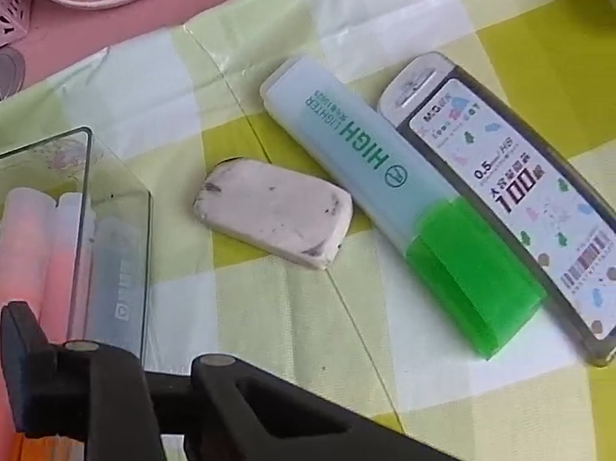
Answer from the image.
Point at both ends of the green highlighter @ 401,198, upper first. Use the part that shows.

275,69 and 511,338

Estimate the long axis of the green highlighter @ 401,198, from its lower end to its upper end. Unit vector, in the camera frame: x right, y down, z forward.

x=-0.56, y=-0.69, z=0.46

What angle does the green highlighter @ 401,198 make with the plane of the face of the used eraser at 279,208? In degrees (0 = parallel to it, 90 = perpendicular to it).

1 degree

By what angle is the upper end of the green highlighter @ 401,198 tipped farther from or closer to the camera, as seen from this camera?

25 degrees farther

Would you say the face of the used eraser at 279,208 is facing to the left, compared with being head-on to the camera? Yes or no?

yes

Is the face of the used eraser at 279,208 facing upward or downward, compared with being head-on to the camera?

up

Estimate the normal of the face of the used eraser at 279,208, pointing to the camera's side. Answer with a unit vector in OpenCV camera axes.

x=-0.27, y=-0.38, z=-0.88

